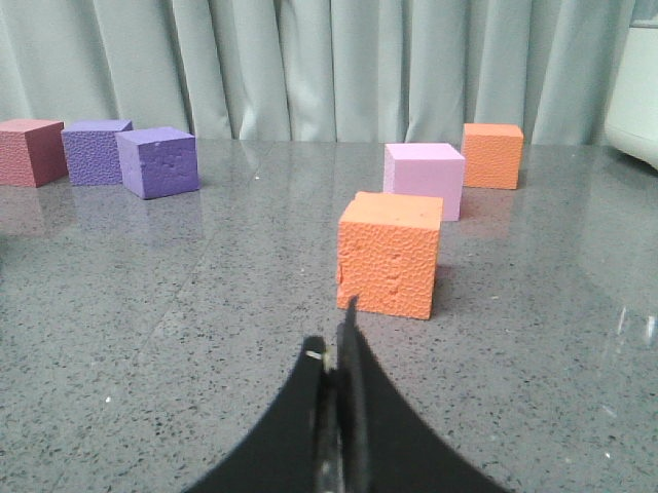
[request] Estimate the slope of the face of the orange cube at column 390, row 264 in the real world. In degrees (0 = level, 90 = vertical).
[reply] 89 deg
